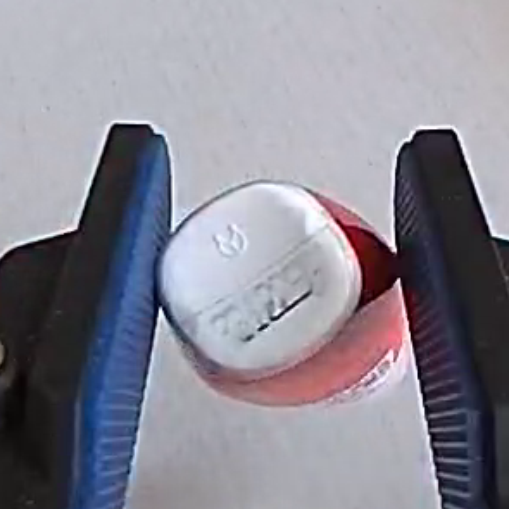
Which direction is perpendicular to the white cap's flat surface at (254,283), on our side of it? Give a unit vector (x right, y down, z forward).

x=-0.10, y=-0.14, z=-0.99

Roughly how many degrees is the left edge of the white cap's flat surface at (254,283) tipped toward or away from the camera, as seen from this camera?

Away by 6°

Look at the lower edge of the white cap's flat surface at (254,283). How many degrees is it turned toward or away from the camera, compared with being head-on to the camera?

Toward by 6°

